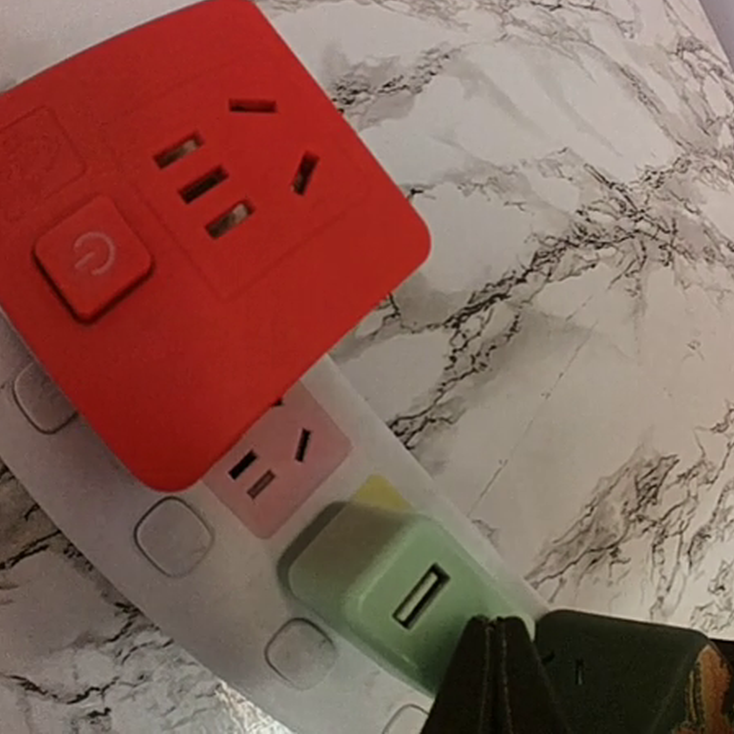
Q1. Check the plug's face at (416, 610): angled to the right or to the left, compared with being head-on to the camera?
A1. to the right

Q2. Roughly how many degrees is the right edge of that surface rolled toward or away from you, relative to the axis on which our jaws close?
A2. 35° away from me

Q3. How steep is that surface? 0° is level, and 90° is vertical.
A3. 3°

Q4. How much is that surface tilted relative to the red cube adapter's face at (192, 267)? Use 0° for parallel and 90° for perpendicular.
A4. 5°

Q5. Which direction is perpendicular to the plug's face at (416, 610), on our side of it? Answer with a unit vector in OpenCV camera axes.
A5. [0.36, -0.16, -0.92]

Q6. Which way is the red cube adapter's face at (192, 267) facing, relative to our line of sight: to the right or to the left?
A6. to the right

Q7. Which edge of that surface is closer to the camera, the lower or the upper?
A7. the lower edge

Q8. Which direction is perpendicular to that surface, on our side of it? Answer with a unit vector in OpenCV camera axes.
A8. [0.44, -0.16, -0.89]

